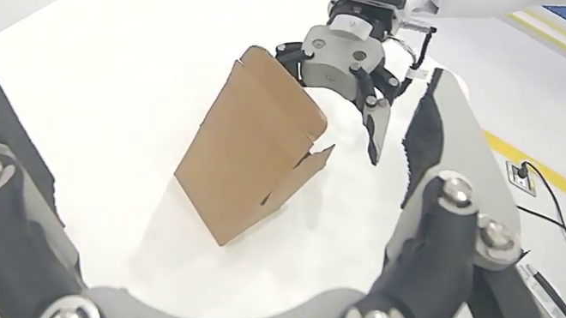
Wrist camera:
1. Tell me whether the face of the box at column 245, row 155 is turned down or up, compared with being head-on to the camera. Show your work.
Normal (right, down, forward): x=-0.59, y=0.37, z=-0.72
Result: Down.
